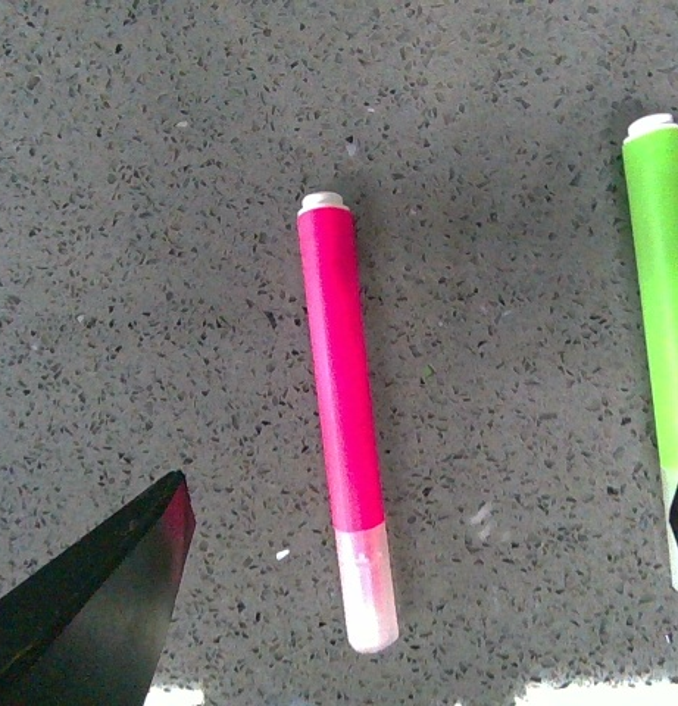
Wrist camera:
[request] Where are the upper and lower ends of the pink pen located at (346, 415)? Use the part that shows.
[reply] (321, 192) and (374, 652)
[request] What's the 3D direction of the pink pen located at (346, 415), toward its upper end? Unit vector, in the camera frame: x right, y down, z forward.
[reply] [-0.11, -0.99, 0.03]
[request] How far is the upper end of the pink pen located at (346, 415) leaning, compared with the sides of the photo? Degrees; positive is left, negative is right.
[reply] 7
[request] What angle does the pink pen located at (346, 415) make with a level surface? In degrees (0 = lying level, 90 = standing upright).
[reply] 0 degrees.
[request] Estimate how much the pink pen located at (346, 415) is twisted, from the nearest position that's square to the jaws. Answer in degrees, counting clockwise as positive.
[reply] -9
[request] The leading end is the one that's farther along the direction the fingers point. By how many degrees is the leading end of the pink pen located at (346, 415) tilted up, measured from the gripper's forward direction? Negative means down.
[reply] 59
